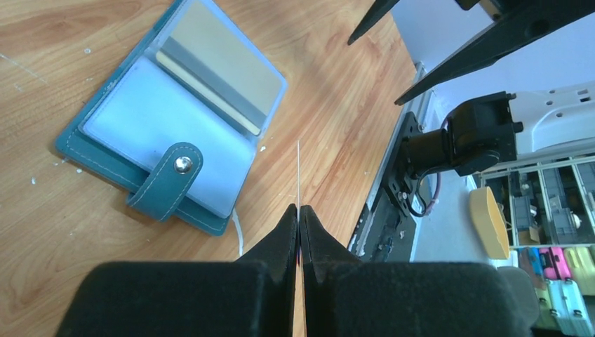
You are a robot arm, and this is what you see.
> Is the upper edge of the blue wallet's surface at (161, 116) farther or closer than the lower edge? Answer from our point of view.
farther
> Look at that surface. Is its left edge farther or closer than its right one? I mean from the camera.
closer
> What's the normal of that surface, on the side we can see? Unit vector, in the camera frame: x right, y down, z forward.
(0.70, -0.10, -0.70)
